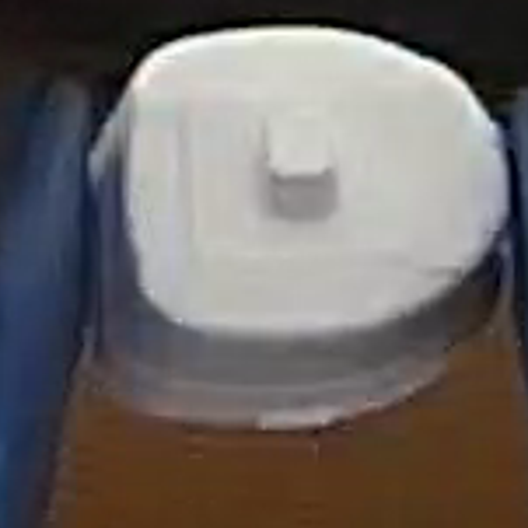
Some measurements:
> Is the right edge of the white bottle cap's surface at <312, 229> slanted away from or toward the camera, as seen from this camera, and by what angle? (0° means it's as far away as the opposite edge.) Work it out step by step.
Normal (right, down, forward): x=0.03, y=-0.40, z=-0.91
Result: Away by 3°.
